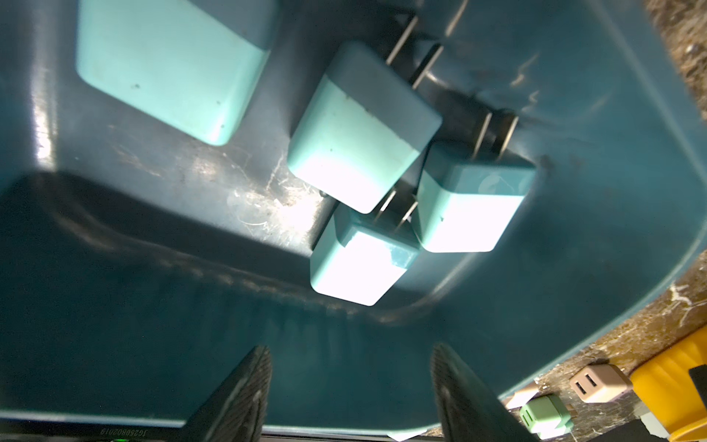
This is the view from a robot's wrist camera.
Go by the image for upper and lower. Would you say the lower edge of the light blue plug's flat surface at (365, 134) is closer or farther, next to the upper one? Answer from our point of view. farther
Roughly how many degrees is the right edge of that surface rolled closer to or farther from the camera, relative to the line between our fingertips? 7 deg farther
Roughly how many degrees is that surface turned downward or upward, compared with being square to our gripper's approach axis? 9 deg down
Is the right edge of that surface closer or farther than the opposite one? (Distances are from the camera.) farther
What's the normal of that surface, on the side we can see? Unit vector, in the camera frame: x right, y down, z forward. x=0.14, y=0.59, z=-0.79
